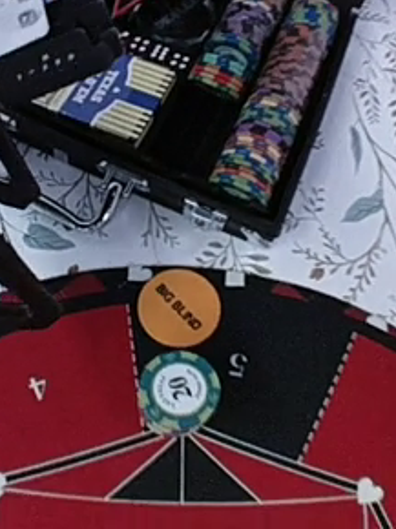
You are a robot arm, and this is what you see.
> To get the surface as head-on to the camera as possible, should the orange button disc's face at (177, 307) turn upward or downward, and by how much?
turn it downward by 16 degrees
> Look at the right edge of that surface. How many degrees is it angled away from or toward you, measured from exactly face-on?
away from me by 4 degrees
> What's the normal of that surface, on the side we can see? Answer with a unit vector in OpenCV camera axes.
x=0.10, y=-0.35, z=-0.93
